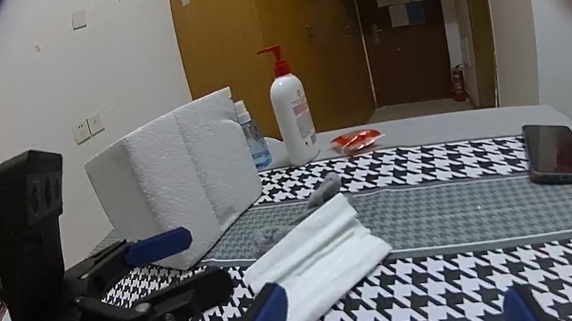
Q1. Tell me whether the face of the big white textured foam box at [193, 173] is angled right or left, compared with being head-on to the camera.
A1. right

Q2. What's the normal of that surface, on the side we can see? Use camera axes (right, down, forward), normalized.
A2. x=0.81, y=-0.10, z=-0.58

